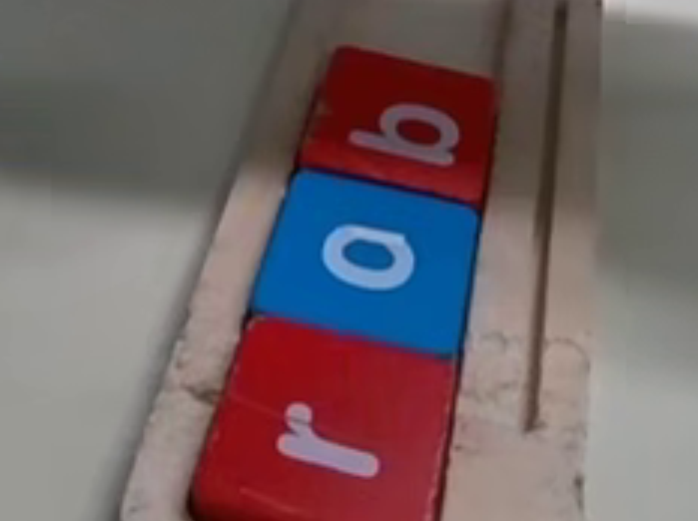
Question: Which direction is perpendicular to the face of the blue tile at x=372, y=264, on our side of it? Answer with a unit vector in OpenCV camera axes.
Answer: [0.12, -0.64, -0.76]

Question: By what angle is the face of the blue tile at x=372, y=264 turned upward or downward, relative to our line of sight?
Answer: 40° up

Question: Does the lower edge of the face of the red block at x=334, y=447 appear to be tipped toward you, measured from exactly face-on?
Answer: yes

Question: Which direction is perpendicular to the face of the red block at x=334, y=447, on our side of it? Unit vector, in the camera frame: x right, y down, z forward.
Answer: [0.12, -0.63, -0.76]

